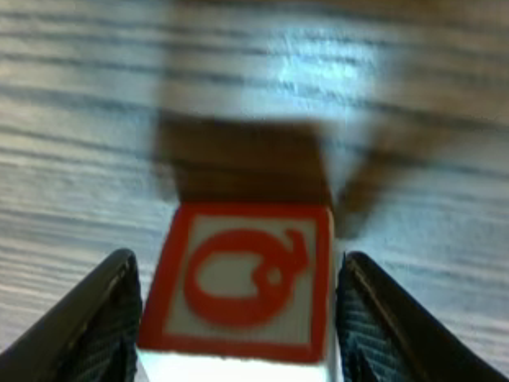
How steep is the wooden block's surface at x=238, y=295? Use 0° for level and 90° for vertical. 85°
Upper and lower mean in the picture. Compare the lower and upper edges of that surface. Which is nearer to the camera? lower
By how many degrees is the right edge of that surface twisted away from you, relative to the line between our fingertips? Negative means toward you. -7
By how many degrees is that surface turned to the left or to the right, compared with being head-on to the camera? left by 8°
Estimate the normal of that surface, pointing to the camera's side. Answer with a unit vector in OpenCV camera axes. x=-0.10, y=-0.60, z=-0.79
